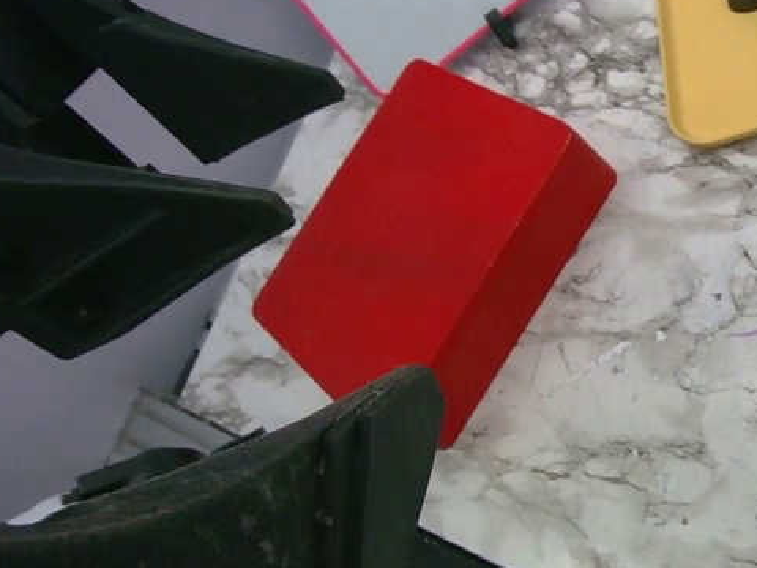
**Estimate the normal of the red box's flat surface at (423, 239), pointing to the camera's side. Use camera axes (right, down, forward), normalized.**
[-0.71, -0.32, -0.63]

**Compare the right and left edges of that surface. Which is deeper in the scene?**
Left

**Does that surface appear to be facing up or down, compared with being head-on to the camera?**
Up

